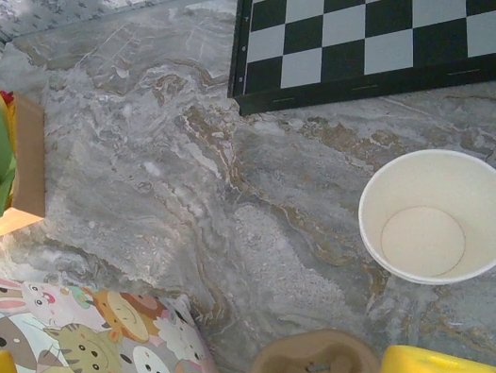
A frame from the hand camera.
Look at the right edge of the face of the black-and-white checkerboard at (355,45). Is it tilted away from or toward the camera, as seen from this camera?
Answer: Toward.
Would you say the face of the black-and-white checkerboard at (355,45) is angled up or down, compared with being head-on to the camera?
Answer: Up.
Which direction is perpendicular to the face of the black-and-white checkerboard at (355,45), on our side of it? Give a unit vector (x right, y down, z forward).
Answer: [-0.33, -0.34, -0.88]
